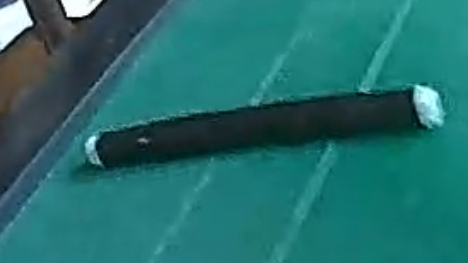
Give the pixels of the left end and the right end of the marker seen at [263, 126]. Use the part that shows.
[83, 155] and [443, 107]

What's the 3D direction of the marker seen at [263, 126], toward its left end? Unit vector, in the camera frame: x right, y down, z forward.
[-0.90, 0.16, 0.40]

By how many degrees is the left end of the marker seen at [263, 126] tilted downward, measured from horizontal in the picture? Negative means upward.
8

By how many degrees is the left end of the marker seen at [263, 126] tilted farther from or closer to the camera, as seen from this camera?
farther by 23 deg

